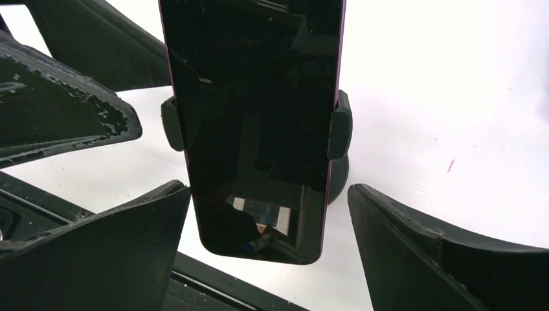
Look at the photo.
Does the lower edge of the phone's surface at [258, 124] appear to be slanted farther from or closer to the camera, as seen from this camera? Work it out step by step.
Normal (right, down, forward): (-0.12, 0.45, -0.88)
Result: Farther.
